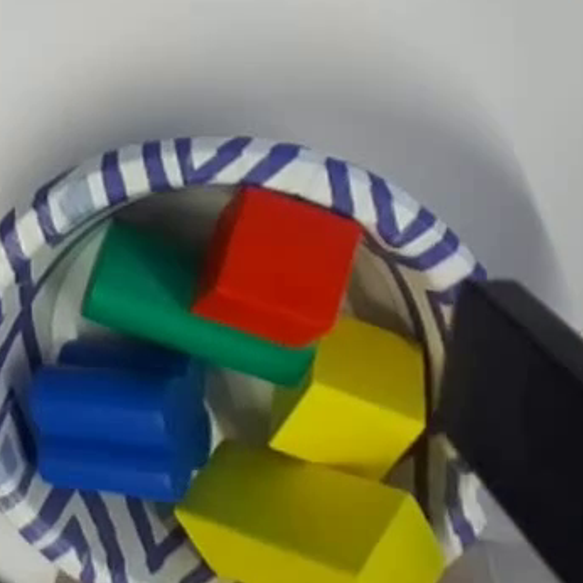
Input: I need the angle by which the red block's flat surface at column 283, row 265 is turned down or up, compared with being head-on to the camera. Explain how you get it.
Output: Normal (right, down, forward): (0.20, 0.05, -0.98)
Result: 1 degree down
